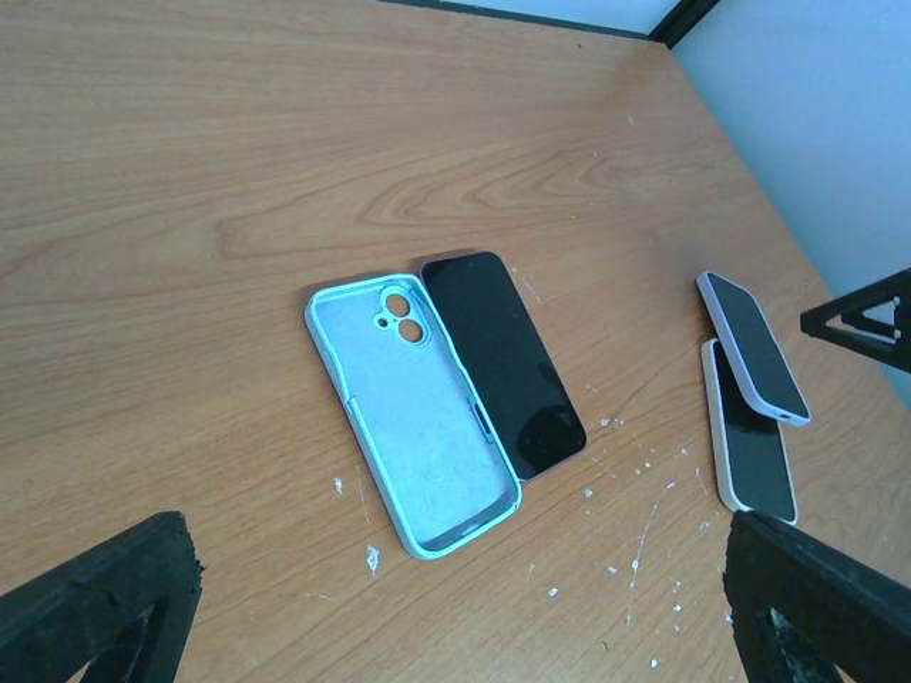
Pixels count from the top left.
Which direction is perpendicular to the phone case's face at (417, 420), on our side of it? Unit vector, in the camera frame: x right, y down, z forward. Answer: x=0.49, y=-0.41, z=-0.77
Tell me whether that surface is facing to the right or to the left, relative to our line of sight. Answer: To the right.
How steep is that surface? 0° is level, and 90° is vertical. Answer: 1°.
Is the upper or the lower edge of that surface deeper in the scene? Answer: The upper edge.
